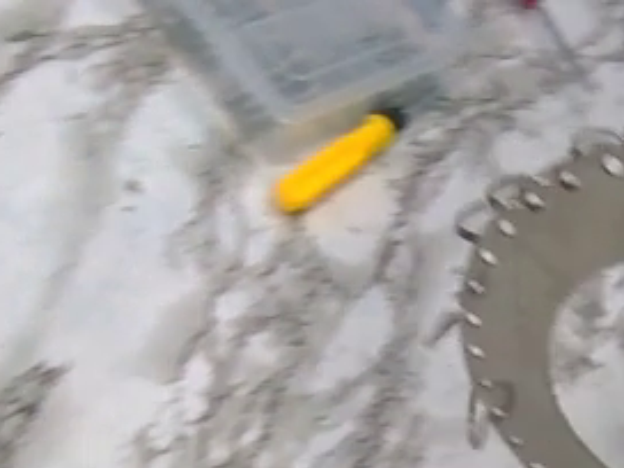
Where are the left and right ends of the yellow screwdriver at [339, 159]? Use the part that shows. [278, 205] and [403, 113]
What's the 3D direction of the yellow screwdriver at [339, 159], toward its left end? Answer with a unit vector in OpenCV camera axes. x=-0.64, y=0.48, z=-0.60
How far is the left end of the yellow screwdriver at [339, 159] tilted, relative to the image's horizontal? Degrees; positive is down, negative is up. 36
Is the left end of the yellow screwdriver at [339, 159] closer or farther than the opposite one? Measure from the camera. closer
